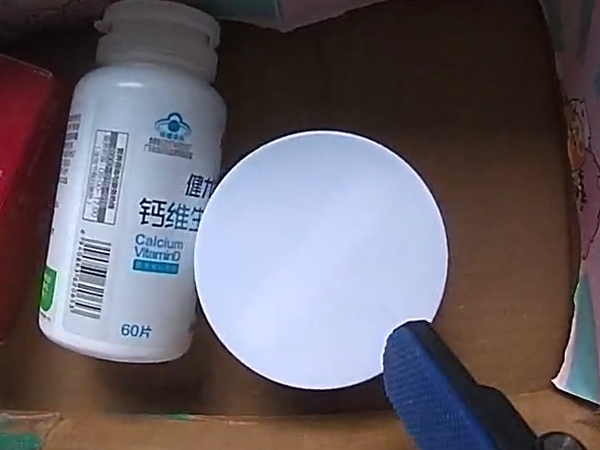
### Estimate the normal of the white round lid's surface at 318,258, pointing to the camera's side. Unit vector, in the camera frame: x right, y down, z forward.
x=-0.13, y=0.01, z=-0.99

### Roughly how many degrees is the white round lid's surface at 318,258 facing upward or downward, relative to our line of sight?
4 deg down

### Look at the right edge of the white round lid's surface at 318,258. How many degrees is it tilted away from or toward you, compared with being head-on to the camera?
6 deg toward

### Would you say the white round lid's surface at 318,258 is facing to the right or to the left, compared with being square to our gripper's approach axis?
left

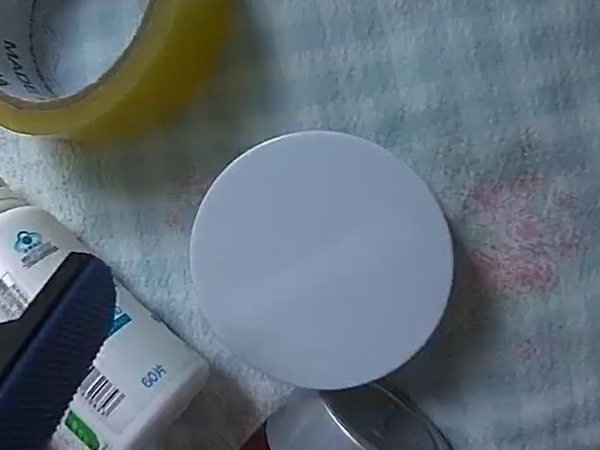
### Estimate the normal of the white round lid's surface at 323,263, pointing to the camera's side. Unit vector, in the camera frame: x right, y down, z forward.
x=-0.13, y=0.05, z=-0.99

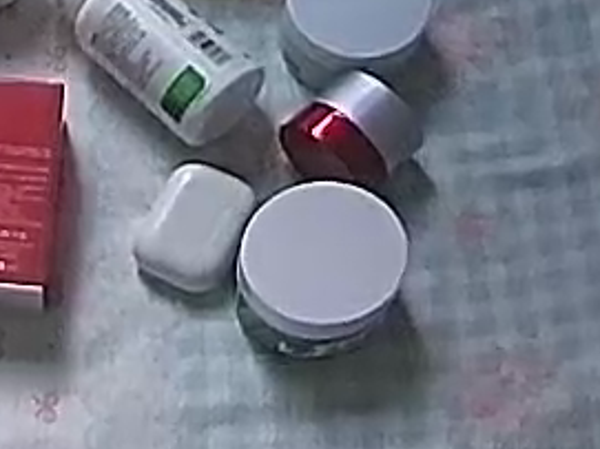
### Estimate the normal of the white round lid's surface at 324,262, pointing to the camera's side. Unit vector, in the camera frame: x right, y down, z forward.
x=0.08, y=-0.39, z=-0.92

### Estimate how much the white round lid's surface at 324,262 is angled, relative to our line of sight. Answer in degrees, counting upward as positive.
21

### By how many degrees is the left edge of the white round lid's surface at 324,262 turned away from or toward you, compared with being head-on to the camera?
6 deg toward

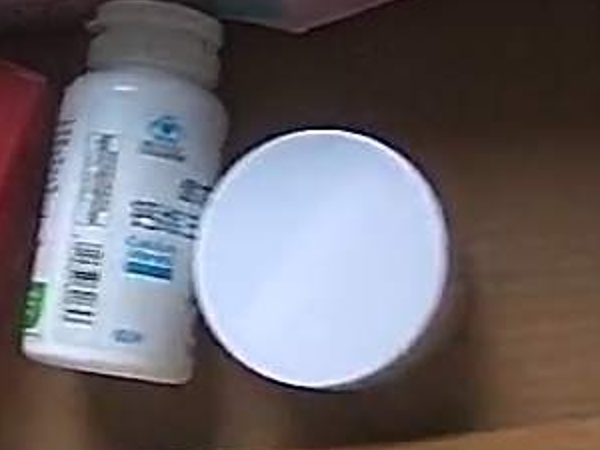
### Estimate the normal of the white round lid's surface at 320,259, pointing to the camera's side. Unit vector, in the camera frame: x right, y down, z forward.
x=-0.27, y=-0.16, z=-0.95

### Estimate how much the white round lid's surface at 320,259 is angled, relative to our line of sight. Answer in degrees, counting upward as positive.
8

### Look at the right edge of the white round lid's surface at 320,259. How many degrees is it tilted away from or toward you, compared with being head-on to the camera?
15 deg toward

